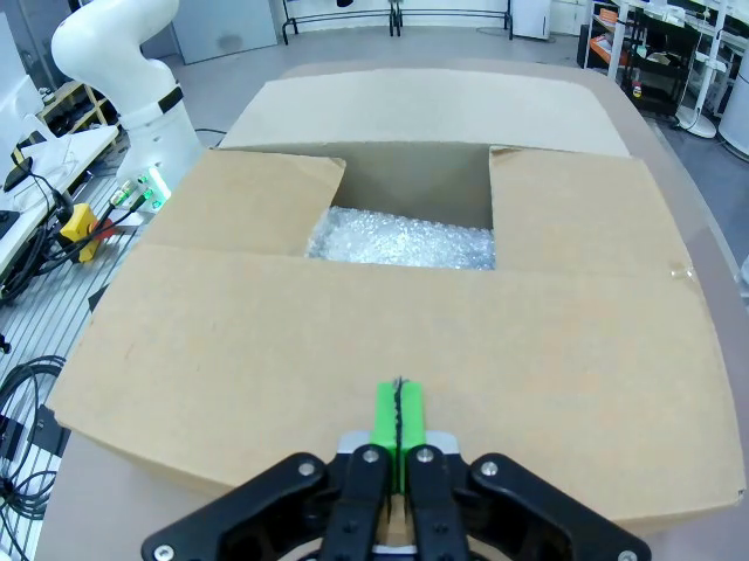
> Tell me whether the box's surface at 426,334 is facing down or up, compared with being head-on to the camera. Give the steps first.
Normal (right, down, forward): (-0.10, -0.65, -0.76)
Result: up
